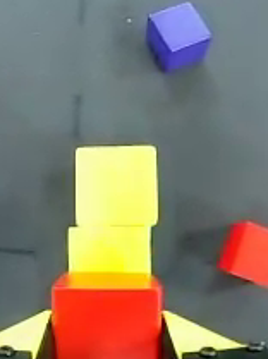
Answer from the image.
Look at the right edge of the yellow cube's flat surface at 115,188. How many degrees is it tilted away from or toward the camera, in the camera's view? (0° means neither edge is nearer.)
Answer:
0 degrees
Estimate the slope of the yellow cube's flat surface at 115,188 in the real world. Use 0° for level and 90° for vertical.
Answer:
3 degrees
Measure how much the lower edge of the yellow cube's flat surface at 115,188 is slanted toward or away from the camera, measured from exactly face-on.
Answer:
4 degrees toward
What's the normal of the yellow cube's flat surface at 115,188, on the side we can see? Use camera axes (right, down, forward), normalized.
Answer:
(0.06, -0.10, -0.99)
